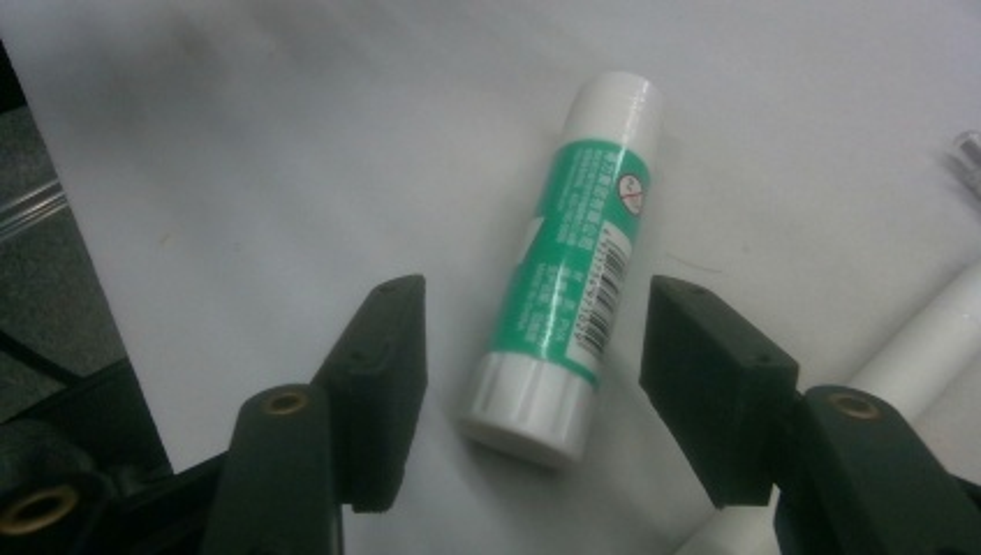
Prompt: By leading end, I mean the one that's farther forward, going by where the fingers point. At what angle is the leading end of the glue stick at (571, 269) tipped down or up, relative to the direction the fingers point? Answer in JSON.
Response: {"direction": "up", "degrees": 46}

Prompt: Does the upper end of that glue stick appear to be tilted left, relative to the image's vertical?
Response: no

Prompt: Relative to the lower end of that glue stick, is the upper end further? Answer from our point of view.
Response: yes

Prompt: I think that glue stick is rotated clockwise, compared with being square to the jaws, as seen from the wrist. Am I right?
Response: yes

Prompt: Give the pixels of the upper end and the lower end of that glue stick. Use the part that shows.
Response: (626, 74) and (518, 456)

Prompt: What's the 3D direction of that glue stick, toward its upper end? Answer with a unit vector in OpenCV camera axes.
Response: [0.31, -0.85, 0.42]

